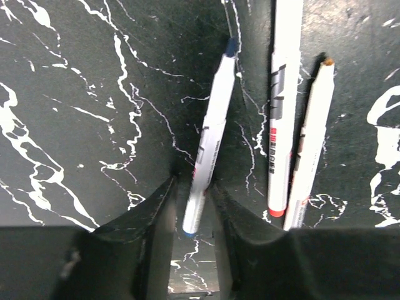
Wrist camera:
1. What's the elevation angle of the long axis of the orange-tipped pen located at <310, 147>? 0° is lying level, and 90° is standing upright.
3°
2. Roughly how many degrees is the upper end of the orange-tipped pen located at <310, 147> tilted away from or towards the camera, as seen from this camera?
Towards the camera by 41°
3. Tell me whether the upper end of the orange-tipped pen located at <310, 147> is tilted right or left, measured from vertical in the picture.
Right
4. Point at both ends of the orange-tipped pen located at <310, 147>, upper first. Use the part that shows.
<328, 57> and <291, 231>
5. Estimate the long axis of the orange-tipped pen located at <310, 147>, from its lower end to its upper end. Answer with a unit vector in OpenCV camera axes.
(-0.11, -0.78, -0.61)
